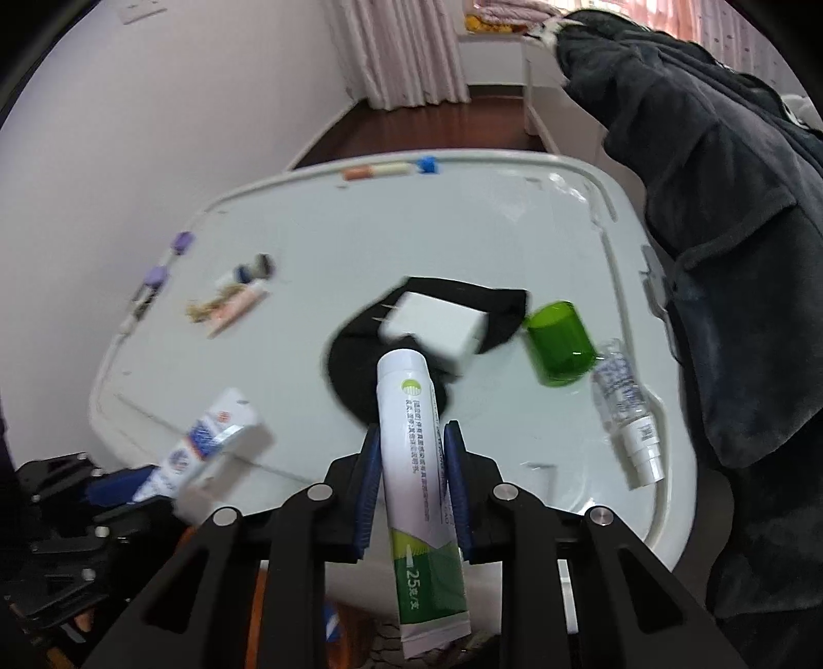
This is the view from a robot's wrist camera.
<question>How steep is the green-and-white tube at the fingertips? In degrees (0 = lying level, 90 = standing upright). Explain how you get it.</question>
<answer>Ends: upper <400, 348>; lower <438, 655>
Axis, lower to upper (right, down, forward): x=-0.10, y=-0.75, z=0.65
Up: x=-0.19, y=-0.54, z=-0.82
Result: 6 degrees</answer>
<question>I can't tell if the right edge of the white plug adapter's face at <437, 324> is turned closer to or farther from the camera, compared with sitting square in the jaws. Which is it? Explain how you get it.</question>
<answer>Normal (right, down, forward): x=-0.17, y=-0.64, z=-0.75
Line between the fingertips: x=1.00, y=0.00, z=-0.01
Result: Closer to the camera</answer>
